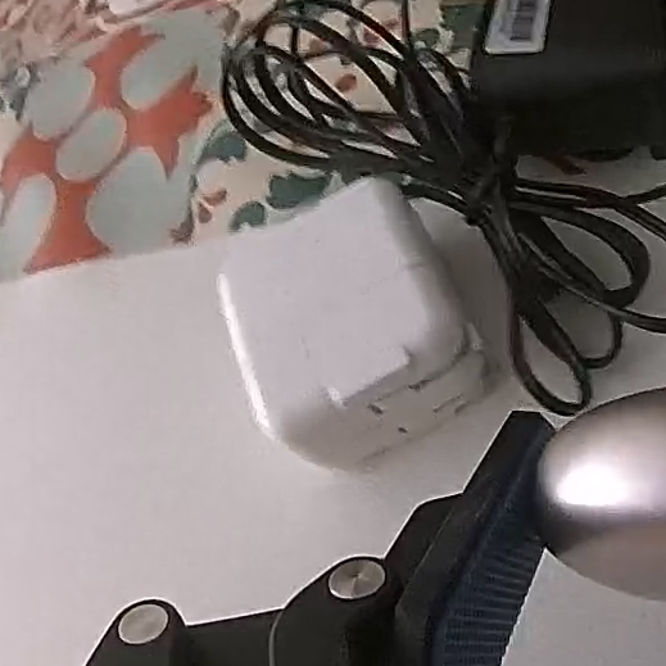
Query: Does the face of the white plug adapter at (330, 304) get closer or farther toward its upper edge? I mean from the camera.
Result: farther
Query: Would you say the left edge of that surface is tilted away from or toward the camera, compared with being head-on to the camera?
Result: away
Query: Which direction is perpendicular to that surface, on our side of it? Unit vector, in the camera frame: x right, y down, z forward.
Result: [-0.44, -0.37, -0.82]
